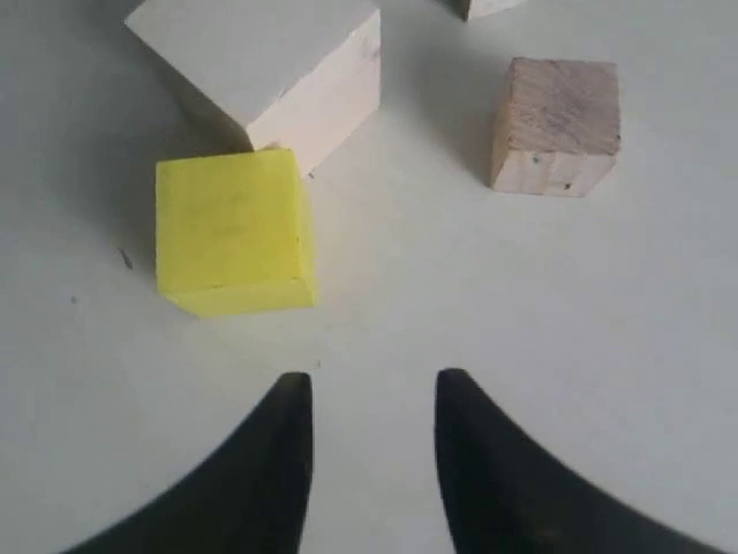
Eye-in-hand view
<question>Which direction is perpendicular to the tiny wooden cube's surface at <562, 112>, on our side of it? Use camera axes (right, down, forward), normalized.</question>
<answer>x=-0.03, y=-0.26, z=-0.97</answer>
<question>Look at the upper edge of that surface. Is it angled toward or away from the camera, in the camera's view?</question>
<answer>away from the camera</answer>
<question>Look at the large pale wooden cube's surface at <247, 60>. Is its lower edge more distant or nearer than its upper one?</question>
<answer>nearer</answer>
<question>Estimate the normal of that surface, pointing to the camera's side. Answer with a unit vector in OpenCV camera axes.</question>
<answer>x=-0.03, y=-0.23, z=-0.97</answer>
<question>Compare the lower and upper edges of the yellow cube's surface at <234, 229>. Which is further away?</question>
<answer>the upper edge</answer>
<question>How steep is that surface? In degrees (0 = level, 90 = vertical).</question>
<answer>1 degree</answer>
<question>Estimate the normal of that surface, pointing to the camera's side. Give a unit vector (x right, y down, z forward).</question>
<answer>x=-0.01, y=-0.25, z=-0.97</answer>
